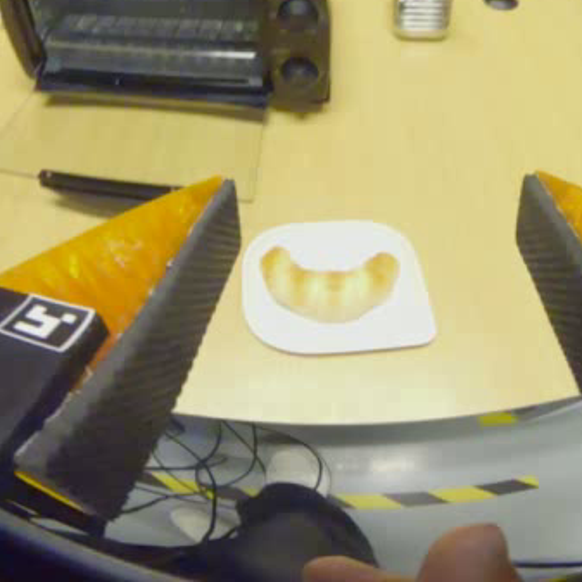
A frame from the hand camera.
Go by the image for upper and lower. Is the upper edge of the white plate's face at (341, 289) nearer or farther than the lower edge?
farther
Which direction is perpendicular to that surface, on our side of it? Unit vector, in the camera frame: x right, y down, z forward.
(-0.04, -0.42, -0.91)
